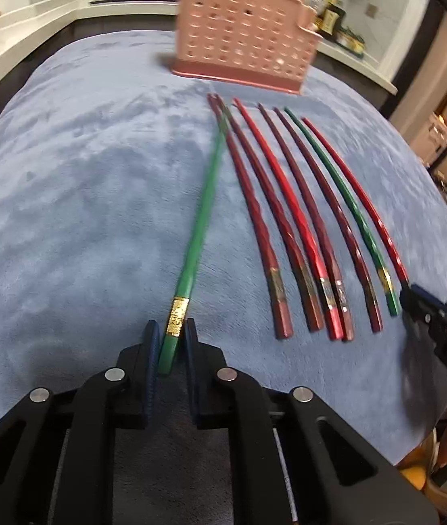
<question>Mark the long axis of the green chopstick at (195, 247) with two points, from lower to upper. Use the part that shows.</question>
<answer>(161, 375) and (224, 120)</answer>
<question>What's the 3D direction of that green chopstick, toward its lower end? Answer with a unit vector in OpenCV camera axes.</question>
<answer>[-0.16, 0.87, -0.46]</answer>
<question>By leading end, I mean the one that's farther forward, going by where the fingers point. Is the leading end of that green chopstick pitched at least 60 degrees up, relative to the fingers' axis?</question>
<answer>Nope</answer>
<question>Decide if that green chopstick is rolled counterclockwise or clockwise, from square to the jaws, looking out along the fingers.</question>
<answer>Clockwise</answer>
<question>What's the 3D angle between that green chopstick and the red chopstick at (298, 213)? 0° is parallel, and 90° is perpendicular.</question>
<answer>23 degrees</answer>
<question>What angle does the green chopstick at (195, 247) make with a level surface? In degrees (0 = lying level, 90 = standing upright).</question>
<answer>0 degrees</answer>
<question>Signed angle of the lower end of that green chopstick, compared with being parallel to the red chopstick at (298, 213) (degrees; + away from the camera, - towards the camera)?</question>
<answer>-5</answer>
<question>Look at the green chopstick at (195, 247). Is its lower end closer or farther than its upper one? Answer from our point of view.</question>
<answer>Closer</answer>
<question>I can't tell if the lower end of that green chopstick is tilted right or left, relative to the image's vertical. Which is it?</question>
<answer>Left</answer>
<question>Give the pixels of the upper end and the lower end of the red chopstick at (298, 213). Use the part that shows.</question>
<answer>(234, 98) and (337, 339)</answer>
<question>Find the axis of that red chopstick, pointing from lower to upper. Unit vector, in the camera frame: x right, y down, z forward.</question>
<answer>[-0.22, -0.91, 0.35]</answer>
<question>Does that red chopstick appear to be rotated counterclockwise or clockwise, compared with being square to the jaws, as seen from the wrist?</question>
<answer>Counterclockwise</answer>
